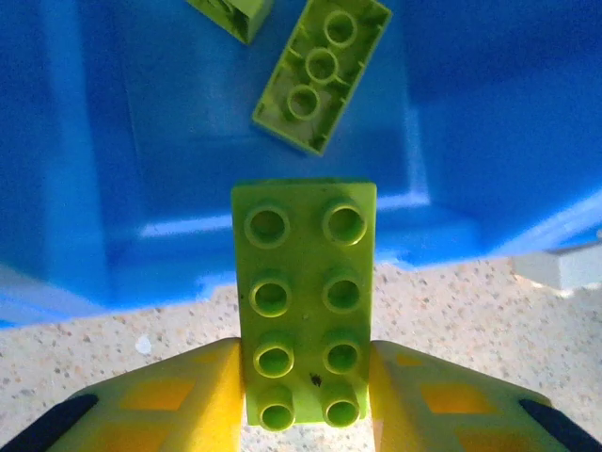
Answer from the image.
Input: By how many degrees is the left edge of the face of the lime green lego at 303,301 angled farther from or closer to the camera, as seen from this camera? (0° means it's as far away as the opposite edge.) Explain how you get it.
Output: Normal (right, down, forward): x=0.04, y=0.23, z=-0.97
Result: closer to the camera by 3 degrees
